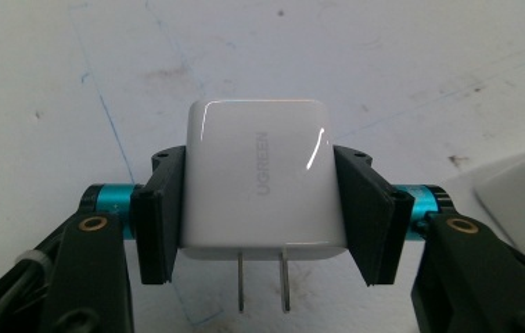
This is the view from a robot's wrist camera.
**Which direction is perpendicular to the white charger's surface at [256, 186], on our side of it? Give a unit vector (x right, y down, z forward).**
(0.11, -0.38, -0.92)

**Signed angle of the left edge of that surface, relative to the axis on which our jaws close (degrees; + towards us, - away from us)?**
1

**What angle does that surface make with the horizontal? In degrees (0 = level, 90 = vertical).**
11°

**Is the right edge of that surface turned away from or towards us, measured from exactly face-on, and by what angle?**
6° away

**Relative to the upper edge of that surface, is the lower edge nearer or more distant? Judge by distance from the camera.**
Nearer

